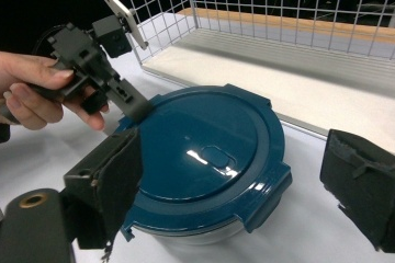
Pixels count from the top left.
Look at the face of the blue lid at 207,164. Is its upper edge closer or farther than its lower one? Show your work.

Normal (right, down, forward): [-0.19, -0.66, -0.72]
Result: farther

